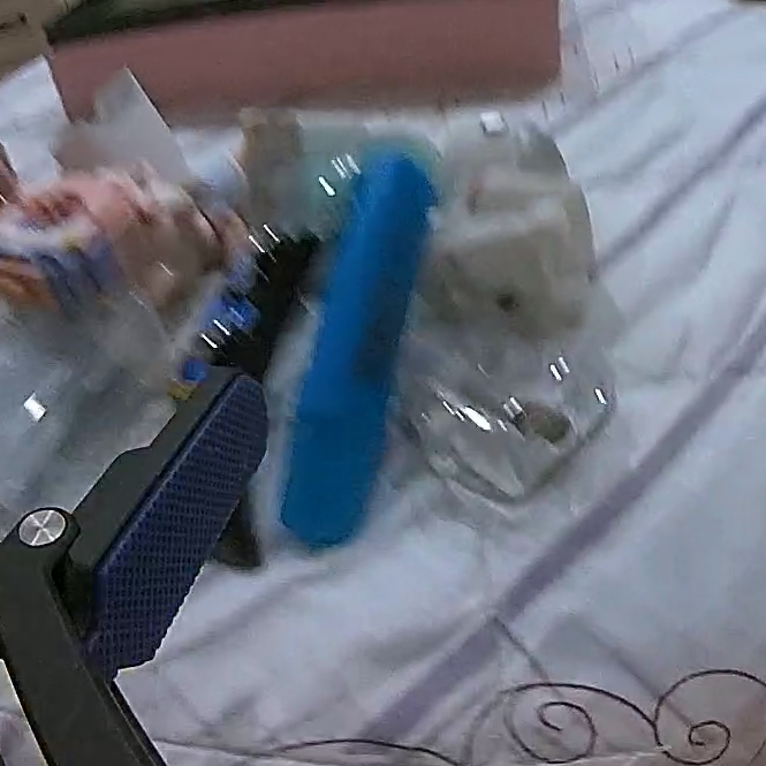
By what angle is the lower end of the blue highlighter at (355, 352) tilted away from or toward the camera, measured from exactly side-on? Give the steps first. Ends: lower (314, 549); upper (406, 155)
Axis, upper to lower (right, down, forward): (-0.21, 0.95, -0.22)
Result: 16 degrees toward the camera
